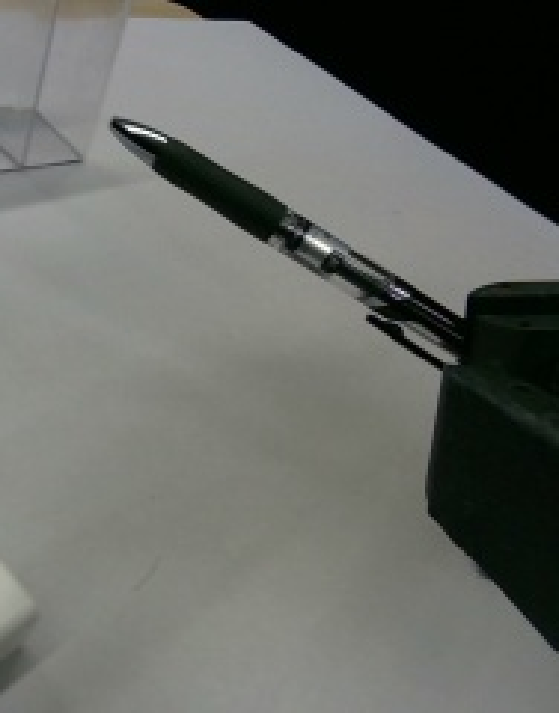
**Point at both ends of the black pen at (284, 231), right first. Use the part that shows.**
(464, 348) and (111, 120)

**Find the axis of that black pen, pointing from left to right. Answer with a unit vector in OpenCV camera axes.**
(0.82, 0.52, 0.24)

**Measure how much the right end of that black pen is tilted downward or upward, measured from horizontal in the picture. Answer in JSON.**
{"direction": "down", "degrees": 33}

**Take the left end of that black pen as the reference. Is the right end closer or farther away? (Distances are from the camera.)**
farther away

